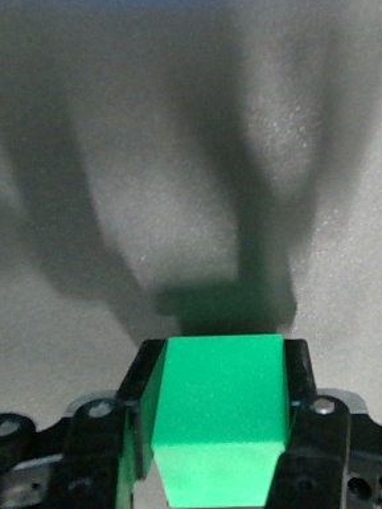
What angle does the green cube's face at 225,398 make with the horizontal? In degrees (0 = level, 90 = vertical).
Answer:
89°
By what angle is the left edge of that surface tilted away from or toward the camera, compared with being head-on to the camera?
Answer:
Away from the camera by 3°
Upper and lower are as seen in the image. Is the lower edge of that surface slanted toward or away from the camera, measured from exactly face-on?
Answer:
Toward the camera
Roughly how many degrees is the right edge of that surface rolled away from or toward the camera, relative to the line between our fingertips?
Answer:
Away from the camera by 1°
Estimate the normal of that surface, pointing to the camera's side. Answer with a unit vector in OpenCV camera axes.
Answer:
[-0.07, -0.75, -0.65]
